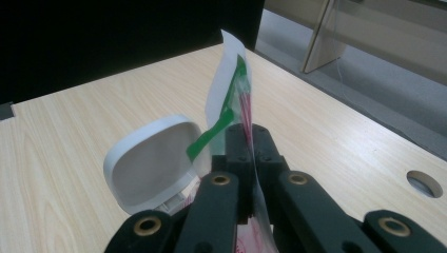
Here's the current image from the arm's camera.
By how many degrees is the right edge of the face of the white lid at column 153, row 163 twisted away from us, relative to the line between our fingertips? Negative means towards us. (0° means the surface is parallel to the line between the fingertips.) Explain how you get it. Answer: Normal (right, down, forward): [0.71, 0.54, -0.46]
Line between the fingertips: [1.00, 0.01, 0.01]
Result: 45
